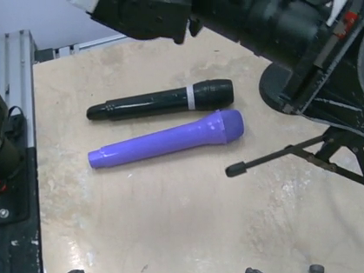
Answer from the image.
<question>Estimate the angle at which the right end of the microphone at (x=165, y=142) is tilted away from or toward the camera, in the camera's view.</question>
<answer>5° toward</answer>
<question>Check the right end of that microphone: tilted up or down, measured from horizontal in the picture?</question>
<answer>Up</answer>
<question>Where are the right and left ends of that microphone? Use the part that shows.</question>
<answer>(x=243, y=122) and (x=89, y=161)</answer>
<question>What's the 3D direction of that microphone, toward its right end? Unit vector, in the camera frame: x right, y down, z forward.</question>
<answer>(0.97, -0.24, -0.03)</answer>
